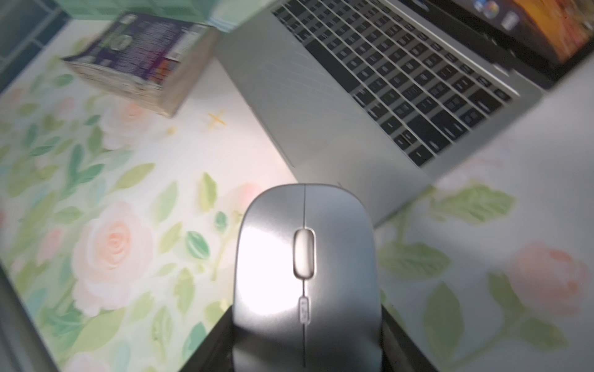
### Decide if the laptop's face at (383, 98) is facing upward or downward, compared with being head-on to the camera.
up

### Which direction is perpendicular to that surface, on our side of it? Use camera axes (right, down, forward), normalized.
x=-0.24, y=-0.33, z=-0.91

